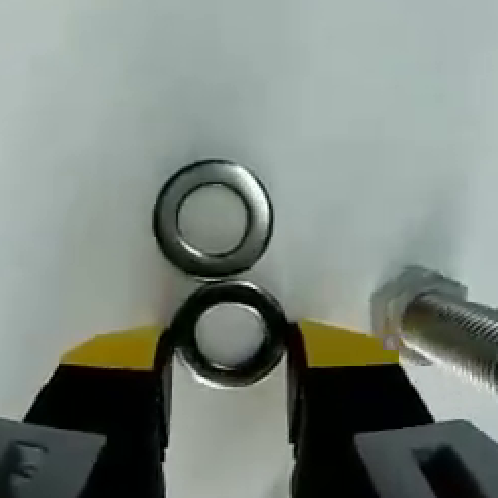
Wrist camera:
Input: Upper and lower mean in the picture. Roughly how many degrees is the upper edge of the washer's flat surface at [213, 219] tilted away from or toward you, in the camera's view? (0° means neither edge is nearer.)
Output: Toward by 2 deg.
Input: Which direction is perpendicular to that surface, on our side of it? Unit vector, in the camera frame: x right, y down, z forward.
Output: x=0.06, y=0.10, z=-0.99
